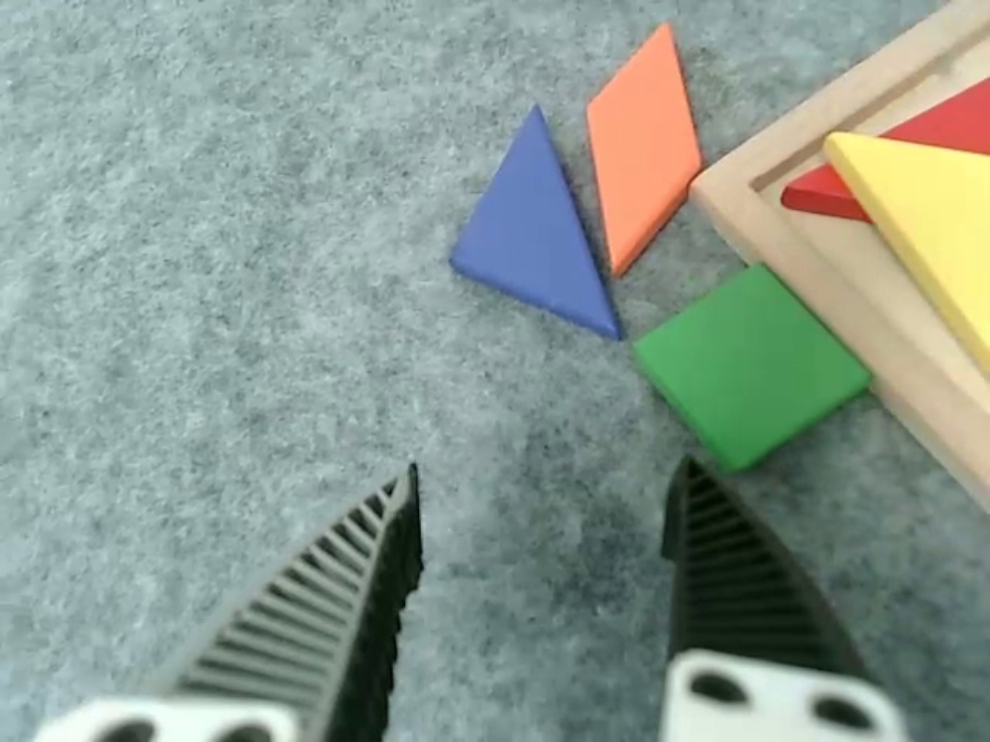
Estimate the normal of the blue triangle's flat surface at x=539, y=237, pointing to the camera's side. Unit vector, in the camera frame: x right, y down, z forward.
[-0.25, -0.30, -0.92]
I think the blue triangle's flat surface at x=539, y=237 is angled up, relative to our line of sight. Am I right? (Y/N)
Y
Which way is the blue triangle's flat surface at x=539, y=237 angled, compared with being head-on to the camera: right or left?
Left
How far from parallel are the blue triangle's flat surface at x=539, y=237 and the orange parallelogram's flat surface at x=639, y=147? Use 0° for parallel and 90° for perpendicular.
5 degrees
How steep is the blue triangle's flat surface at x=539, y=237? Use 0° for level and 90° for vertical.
5 degrees
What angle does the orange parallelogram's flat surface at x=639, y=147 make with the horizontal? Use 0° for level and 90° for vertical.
1 degree
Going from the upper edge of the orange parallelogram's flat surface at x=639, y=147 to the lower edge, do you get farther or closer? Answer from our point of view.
Closer
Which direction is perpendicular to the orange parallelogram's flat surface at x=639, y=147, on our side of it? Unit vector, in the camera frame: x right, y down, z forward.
[-0.16, -0.33, -0.93]
